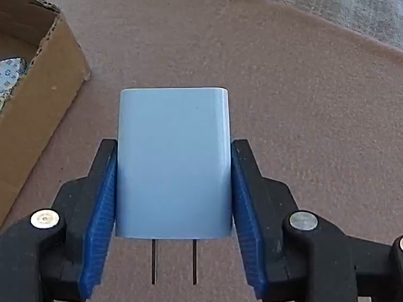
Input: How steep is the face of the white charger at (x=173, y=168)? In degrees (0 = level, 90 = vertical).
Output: 9 deg
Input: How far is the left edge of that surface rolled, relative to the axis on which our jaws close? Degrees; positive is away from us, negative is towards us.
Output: 5
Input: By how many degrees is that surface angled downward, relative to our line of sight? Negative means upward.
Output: -6
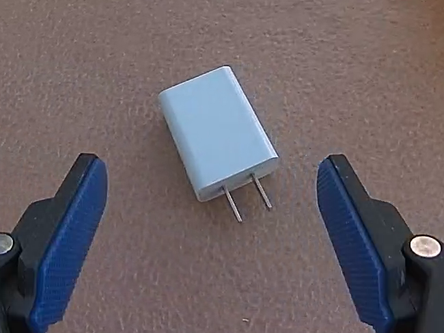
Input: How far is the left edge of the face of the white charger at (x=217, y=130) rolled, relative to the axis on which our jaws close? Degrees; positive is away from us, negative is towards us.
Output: 6
